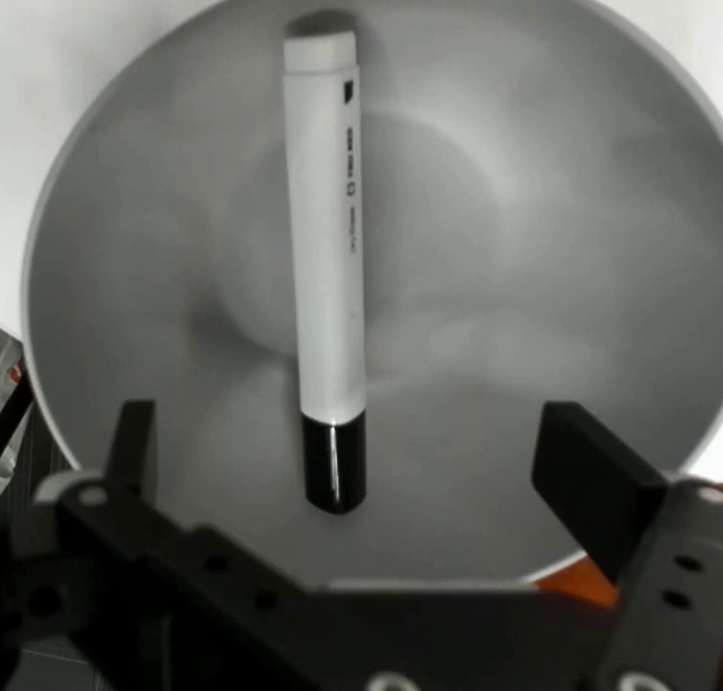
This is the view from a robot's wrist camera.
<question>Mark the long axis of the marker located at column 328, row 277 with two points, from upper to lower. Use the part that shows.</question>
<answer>column 320, row 26 and column 336, row 512</answer>
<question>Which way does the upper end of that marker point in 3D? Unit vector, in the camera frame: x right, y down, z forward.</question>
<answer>[-0.01, -0.90, -0.43]</answer>
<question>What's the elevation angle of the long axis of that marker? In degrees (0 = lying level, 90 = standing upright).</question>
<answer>5°</answer>
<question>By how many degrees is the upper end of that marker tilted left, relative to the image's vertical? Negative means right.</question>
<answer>2</answer>
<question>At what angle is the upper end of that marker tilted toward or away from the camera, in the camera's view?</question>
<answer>22° toward the camera</answer>
